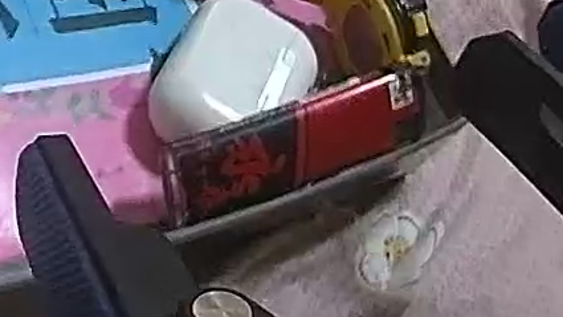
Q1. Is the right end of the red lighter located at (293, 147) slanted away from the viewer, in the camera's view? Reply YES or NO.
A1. YES

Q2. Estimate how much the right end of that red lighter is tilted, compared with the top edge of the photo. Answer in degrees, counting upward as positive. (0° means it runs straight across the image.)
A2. 21

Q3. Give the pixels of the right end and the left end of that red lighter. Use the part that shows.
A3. (421, 94) and (162, 193)

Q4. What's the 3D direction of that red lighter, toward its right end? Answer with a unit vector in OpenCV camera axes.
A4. x=0.86, y=-0.29, z=0.41

